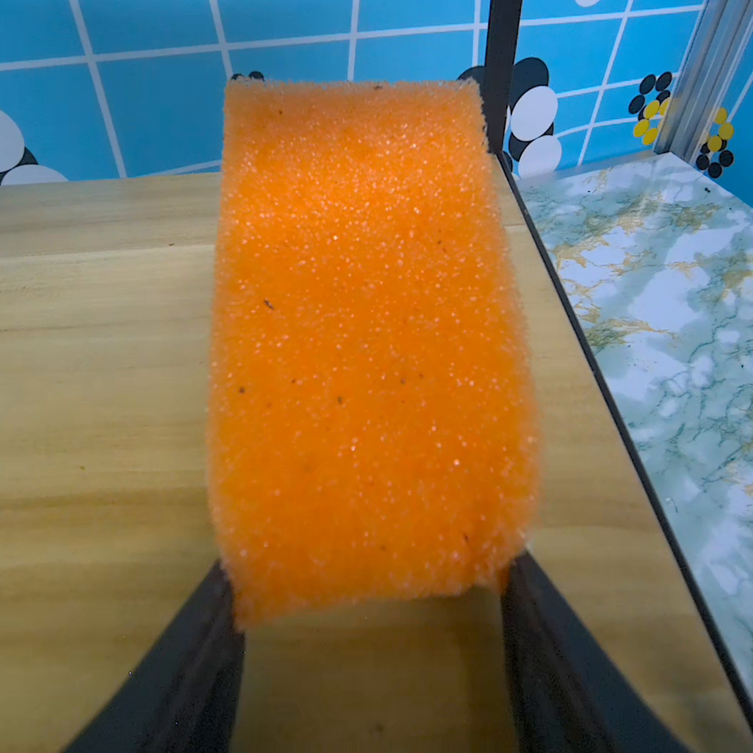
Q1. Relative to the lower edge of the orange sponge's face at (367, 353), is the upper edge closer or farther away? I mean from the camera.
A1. farther away

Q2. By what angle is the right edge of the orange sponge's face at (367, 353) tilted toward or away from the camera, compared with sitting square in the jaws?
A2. away by 5°

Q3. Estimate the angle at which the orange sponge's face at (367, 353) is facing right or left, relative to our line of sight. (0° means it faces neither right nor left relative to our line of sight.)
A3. right by 5°

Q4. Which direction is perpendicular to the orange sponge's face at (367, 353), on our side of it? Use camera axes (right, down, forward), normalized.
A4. (0.10, -0.28, -0.95)

